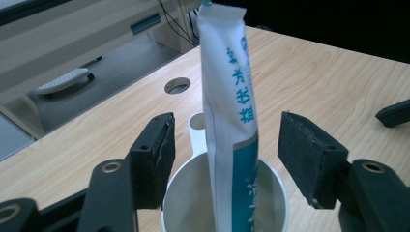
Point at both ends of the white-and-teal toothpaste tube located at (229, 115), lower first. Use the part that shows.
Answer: (237, 231) and (222, 0)
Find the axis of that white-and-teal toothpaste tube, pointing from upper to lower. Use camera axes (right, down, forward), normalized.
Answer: [0.10, 0.93, 0.35]
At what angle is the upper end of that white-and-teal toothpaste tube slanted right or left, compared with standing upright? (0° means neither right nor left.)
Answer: 6° right
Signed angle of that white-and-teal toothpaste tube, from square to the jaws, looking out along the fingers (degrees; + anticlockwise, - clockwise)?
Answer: 6
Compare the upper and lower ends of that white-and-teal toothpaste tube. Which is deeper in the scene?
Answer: The lower end
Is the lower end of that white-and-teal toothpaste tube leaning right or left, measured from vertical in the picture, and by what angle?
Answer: 4° right
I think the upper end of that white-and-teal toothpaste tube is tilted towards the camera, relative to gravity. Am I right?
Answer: Nope
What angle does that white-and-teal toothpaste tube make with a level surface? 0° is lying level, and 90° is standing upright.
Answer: 66°
